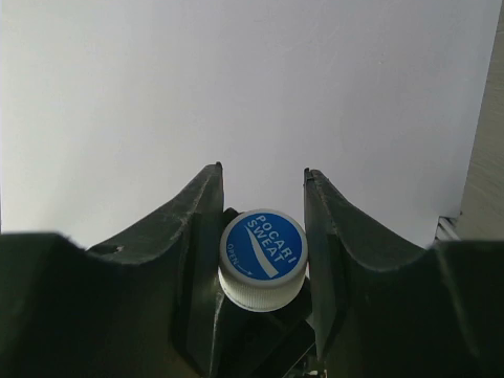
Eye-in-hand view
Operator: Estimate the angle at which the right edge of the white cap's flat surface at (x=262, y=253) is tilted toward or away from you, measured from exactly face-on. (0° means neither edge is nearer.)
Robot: 0°
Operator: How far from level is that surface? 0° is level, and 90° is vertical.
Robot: 88°
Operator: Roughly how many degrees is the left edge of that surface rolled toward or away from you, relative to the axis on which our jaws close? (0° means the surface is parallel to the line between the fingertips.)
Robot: toward by 1°
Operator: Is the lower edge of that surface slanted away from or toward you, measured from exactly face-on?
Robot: toward
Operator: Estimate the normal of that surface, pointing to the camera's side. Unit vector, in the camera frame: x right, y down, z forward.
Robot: [-0.01, -0.58, -0.81]
